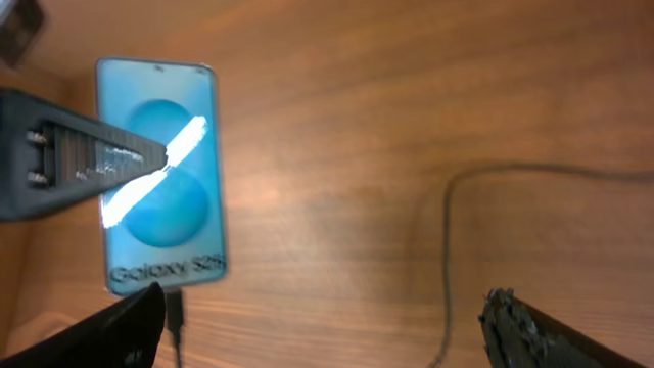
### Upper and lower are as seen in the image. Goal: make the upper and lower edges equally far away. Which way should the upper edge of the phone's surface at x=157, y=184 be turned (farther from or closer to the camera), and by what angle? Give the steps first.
Normal (right, down, forward): (0.42, -0.09, -0.90)
Result: Turn it closer to the camera by 5°.

